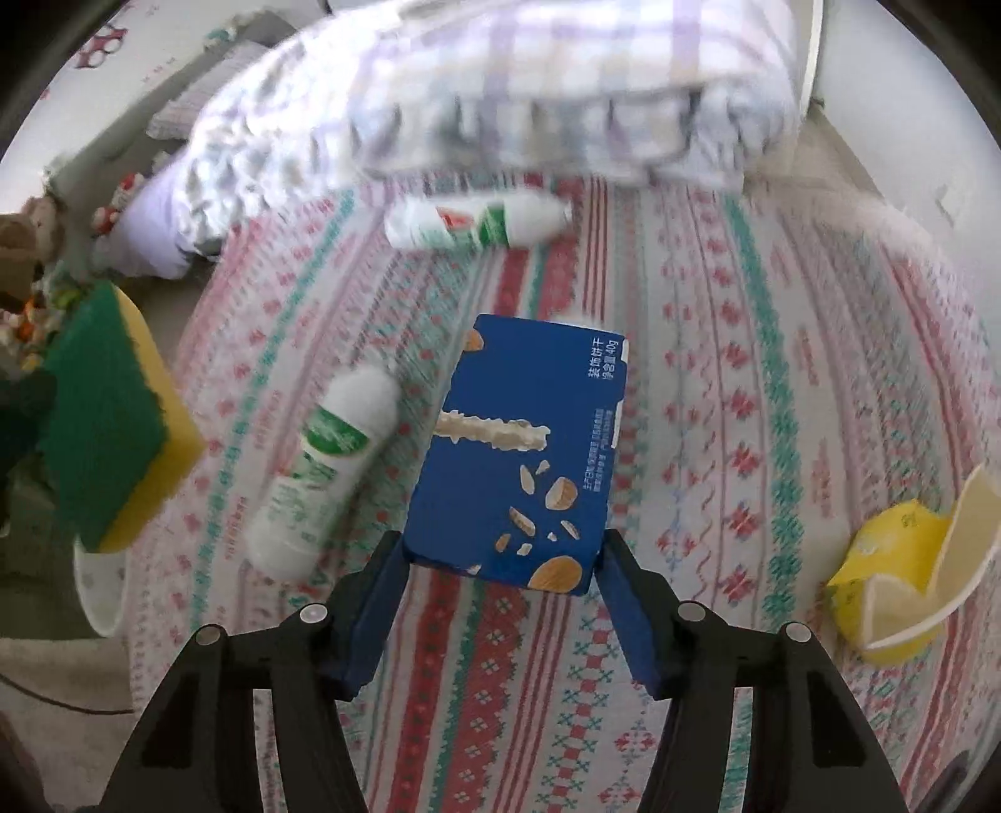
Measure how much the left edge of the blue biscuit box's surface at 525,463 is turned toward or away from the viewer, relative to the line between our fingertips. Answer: Away by 5°
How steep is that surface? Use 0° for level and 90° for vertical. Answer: 5°
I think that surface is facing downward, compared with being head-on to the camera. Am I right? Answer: No
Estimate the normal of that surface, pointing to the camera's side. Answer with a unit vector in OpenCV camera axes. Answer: x=-0.10, y=-0.42, z=-0.90
